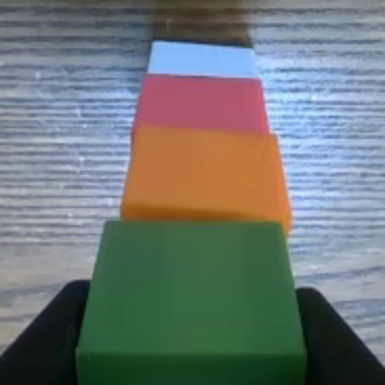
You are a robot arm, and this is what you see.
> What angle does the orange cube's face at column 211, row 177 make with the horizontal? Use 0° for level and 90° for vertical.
86 degrees
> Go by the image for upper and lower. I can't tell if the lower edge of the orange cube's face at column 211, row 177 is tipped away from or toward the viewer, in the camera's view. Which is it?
toward
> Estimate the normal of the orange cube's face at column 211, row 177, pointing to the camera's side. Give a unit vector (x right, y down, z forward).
[0.05, -0.80, -0.59]
